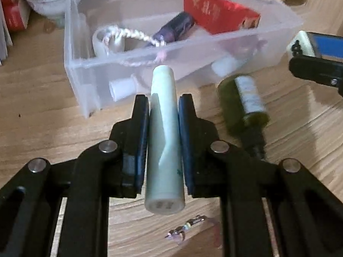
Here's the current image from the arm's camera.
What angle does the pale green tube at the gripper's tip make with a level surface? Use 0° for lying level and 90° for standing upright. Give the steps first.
Ends: upper (x=162, y=65); lower (x=167, y=215)
Axis, lower to upper (right, down, forward): x=-0.05, y=-0.77, z=0.63
Up: x=0.07, y=-0.47, z=-0.88
Result: 11°.
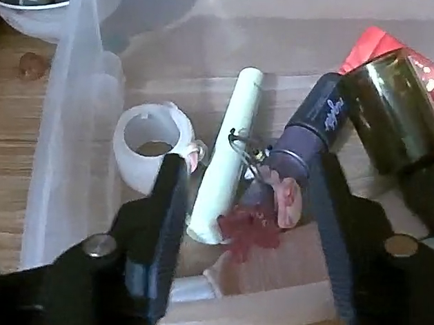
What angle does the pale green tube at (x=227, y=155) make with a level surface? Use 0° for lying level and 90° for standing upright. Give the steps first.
Ends: lower (x=198, y=243); upper (x=256, y=67)
Axis, upper to lower (right, down, forward): x=-0.26, y=0.76, z=-0.59
Up: x=0.06, y=-0.53, z=-0.84
Result: 4°.
